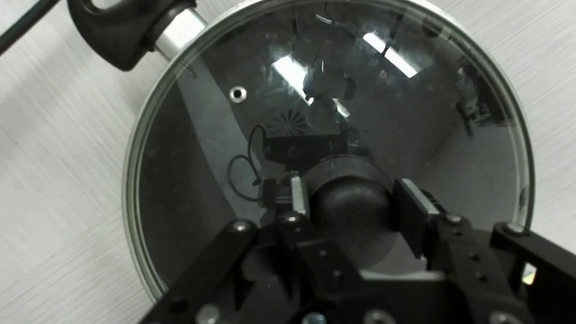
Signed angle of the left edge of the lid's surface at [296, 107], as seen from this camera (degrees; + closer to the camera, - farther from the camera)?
3
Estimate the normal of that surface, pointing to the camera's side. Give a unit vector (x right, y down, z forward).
(0.02, 0.17, -0.98)
